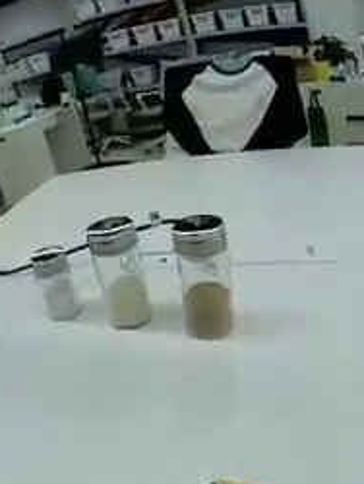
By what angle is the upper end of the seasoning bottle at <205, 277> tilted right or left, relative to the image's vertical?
7 deg left
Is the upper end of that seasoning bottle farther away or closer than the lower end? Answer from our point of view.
closer
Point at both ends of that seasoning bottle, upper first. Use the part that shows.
<196, 216> and <211, 338>
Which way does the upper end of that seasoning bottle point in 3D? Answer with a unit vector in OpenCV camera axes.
x=-0.15, y=-0.92, z=-0.37
